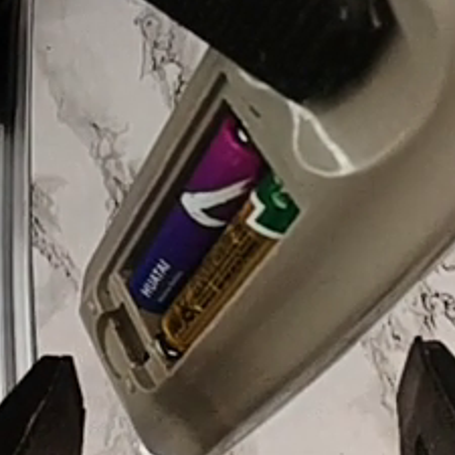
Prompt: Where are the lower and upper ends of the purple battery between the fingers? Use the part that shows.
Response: (141, 307) and (252, 129)

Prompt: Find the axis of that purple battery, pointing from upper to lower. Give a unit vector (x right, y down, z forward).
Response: (-0.41, 0.62, 0.66)

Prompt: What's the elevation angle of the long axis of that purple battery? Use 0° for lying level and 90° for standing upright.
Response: 46°

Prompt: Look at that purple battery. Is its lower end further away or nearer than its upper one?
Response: Further away

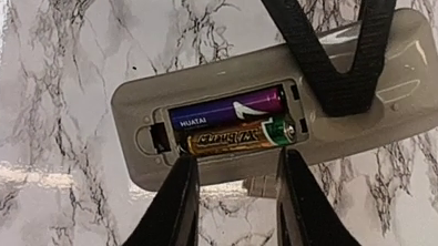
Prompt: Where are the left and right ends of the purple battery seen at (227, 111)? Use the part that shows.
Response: (170, 121) and (283, 98)

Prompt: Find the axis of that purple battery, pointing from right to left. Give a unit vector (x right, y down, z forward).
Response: (-0.94, 0.19, 0.27)

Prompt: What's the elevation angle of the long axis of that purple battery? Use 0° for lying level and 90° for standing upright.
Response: 35°

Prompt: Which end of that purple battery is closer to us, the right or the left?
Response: Right

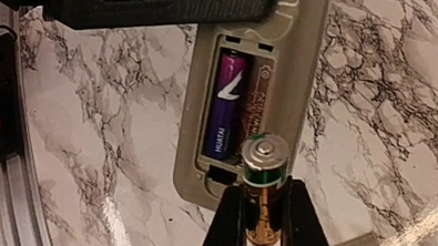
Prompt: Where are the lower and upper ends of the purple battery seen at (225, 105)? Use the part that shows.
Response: (215, 158) and (236, 52)

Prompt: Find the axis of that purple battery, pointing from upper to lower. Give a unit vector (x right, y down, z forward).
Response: (-0.18, 0.93, 0.33)

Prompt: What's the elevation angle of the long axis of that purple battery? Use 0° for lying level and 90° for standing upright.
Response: 39°

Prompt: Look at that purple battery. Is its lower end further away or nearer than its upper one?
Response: Further away

